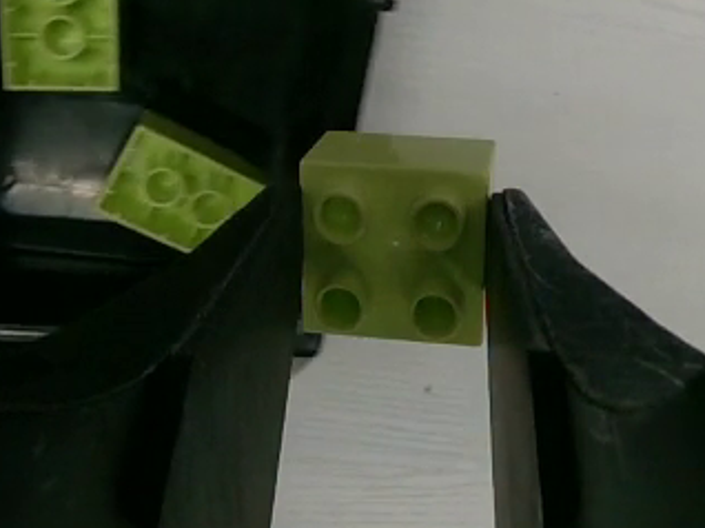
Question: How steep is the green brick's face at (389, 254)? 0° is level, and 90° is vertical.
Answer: 15°.

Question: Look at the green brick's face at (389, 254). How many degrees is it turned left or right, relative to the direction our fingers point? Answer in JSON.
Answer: {"direction": "left", "degrees": 5}

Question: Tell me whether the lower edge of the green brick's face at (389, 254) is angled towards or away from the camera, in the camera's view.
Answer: Away.

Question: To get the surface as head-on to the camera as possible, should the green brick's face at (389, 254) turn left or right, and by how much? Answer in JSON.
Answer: {"turn": "right", "degrees": 6}

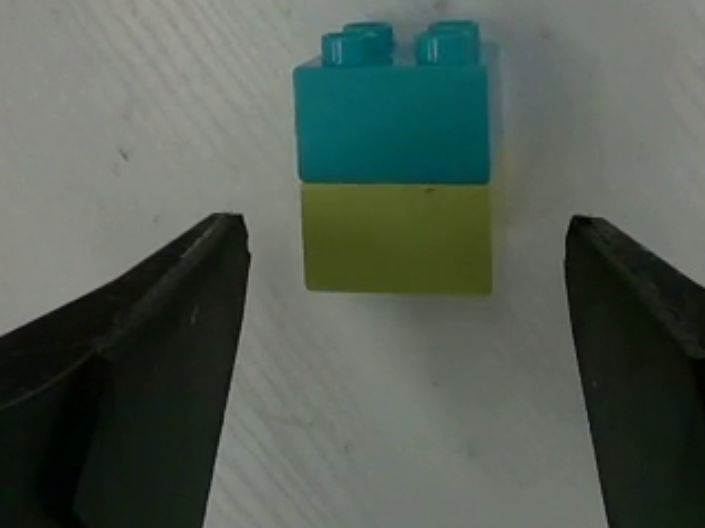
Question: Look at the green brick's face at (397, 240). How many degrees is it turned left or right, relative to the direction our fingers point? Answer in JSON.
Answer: {"direction": "left", "degrees": 11}

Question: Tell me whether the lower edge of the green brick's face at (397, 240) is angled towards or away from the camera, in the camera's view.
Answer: Away.

